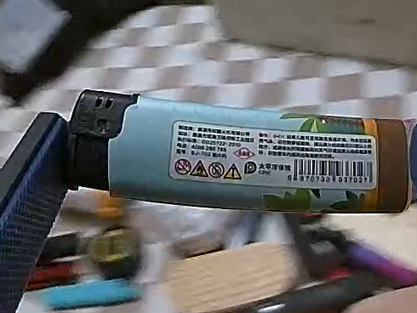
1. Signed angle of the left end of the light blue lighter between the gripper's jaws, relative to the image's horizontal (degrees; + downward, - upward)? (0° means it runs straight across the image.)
-5
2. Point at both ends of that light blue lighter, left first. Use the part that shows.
(67, 136) and (414, 170)
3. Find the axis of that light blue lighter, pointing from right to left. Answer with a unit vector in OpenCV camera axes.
[-0.99, -0.11, -0.06]
